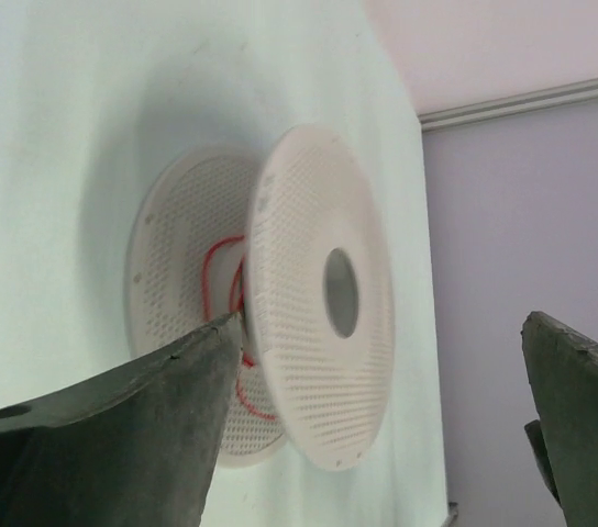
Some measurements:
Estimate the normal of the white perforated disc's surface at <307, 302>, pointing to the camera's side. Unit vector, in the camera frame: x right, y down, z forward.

(0.88, -0.11, -0.46)

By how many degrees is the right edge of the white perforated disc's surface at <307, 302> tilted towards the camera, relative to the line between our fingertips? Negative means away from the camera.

-72

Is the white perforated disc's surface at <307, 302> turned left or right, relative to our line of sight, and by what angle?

right by 63 degrees

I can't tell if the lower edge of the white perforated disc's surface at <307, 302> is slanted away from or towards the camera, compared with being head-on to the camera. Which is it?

towards the camera

